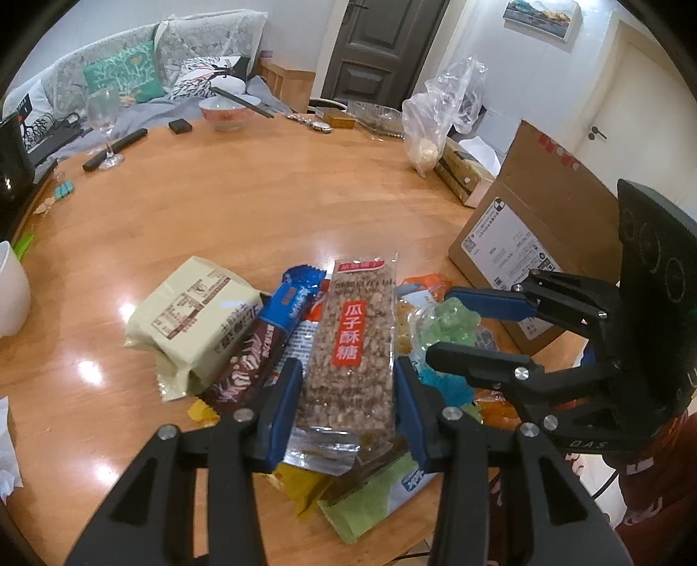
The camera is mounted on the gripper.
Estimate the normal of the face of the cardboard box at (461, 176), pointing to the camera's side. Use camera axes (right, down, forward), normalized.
[-0.94, 0.02, -0.35]
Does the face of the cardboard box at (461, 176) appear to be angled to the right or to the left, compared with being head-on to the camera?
left
